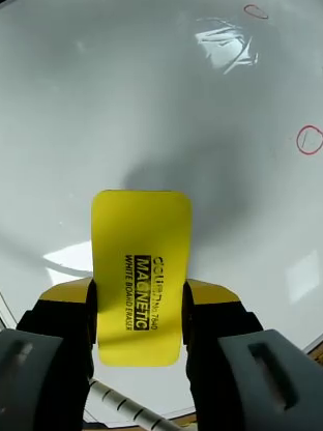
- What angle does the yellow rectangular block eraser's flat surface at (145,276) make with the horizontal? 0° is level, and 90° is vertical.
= 3°.
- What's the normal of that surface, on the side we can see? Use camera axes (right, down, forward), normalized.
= x=0.12, y=0.04, z=-0.99
